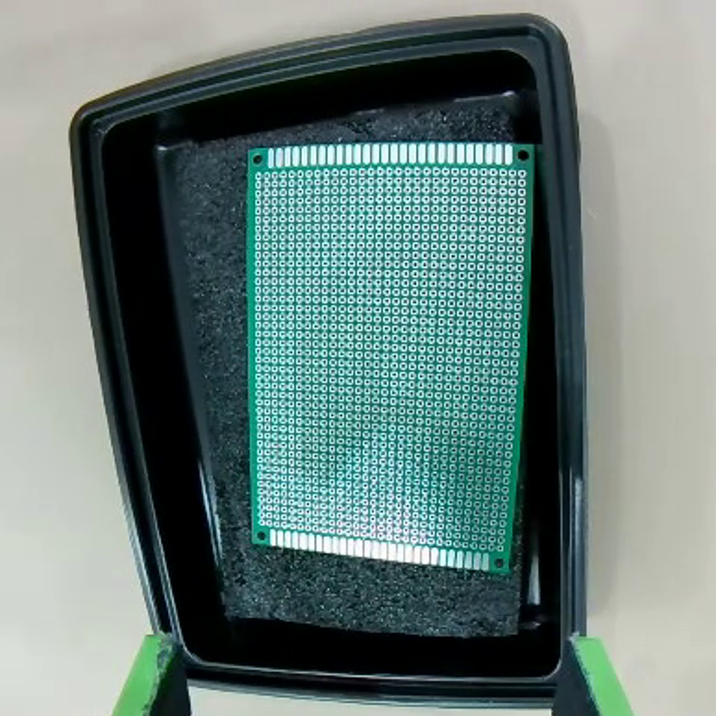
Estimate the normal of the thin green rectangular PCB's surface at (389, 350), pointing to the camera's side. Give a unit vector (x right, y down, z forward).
(-0.24, 0.13, -0.96)
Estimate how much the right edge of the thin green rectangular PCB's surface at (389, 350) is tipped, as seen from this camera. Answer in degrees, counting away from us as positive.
-11
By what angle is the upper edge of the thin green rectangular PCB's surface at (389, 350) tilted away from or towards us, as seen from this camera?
Towards by 7 degrees
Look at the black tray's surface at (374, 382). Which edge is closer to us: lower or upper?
Upper
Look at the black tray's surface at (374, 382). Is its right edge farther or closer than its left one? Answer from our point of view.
Closer
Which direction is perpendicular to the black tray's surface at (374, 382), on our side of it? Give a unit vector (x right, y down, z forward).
(-0.24, 0.13, -0.96)
